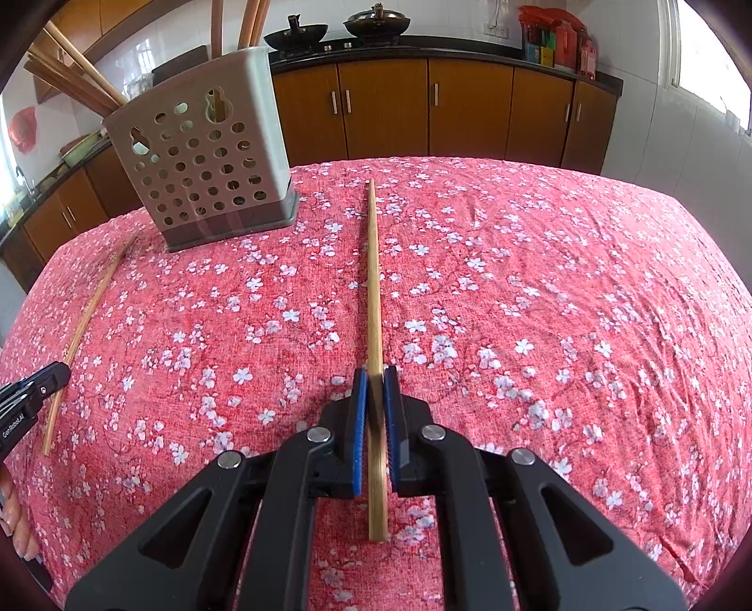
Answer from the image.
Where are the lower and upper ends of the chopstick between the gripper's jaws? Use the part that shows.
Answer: column 378, row 540 and column 372, row 179
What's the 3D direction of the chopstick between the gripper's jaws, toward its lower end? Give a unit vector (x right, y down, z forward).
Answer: (0.02, 0.78, -0.63)
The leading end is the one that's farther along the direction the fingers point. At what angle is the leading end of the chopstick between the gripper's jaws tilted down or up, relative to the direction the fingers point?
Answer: up by 36 degrees
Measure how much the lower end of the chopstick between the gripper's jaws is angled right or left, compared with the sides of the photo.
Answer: right by 1 degree
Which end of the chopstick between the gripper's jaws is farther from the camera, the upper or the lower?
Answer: the upper end
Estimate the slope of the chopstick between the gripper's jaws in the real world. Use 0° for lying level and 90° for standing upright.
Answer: 1 degree
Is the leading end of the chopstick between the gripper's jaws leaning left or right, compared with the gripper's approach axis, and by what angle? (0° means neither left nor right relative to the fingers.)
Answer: left by 1 degree
